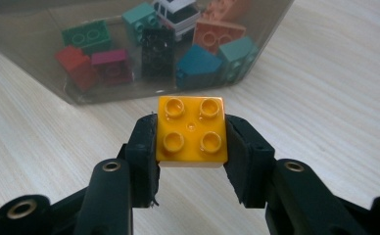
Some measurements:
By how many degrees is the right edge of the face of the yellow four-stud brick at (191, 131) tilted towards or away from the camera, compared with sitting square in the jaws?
Towards the camera by 2 degrees
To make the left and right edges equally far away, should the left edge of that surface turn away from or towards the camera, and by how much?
Turn it away from the camera by 3 degrees
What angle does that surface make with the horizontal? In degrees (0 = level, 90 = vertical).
4 degrees
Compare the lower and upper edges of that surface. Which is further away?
The upper edge
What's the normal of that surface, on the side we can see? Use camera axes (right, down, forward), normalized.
[0.05, -0.38, -0.92]
